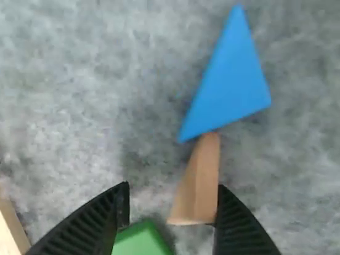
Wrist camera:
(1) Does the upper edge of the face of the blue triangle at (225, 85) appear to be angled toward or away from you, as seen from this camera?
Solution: toward
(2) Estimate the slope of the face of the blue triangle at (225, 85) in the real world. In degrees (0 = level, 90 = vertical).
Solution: 1 deg
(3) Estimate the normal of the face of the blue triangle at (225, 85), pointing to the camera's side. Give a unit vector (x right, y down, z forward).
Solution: [0.06, 0.33, -0.94]
